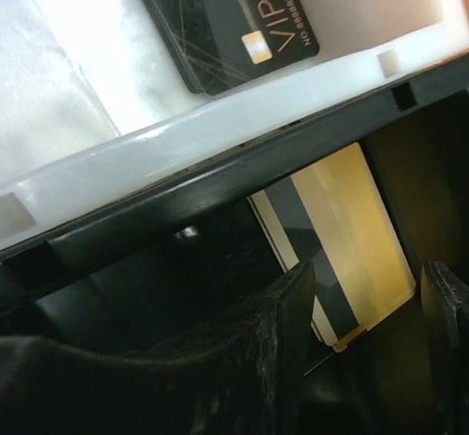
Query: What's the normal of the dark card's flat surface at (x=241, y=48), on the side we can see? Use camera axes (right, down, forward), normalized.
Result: (0.22, 0.09, -0.97)
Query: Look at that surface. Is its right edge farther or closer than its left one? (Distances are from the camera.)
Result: farther
